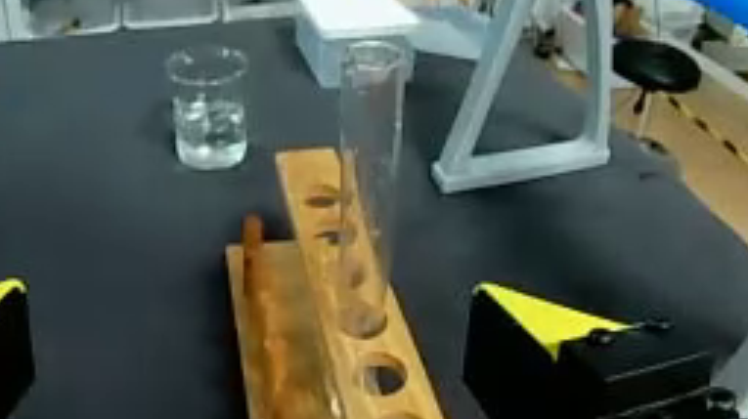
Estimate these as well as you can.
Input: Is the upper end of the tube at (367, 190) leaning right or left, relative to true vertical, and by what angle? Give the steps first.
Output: Ends: upper (374, 42); lower (354, 338)
Axis, lower to upper (right, down, forward): [0.06, -0.76, -0.65]
Up: [0.08, -0.78, -0.62]
Result: left by 1°
